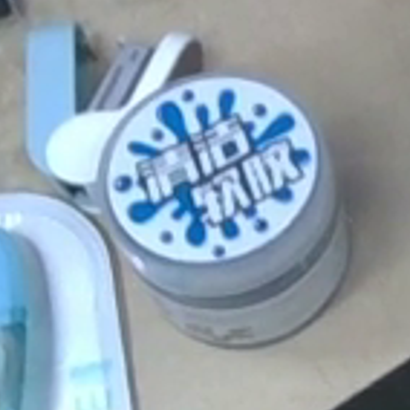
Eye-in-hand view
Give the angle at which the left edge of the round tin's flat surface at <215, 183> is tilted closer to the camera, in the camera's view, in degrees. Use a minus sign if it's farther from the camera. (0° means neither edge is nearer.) -12
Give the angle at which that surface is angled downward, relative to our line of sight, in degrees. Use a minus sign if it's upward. -24
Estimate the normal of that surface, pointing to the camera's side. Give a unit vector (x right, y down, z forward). (-0.19, -0.39, -0.90)
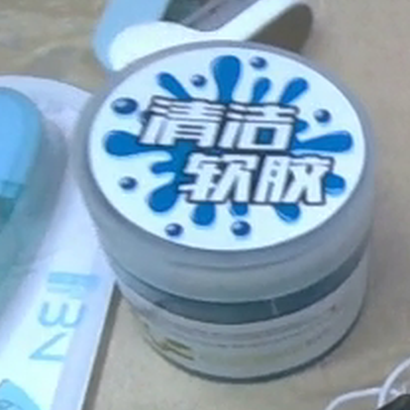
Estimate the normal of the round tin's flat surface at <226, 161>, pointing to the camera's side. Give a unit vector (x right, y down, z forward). (-0.11, -0.53, -0.84)
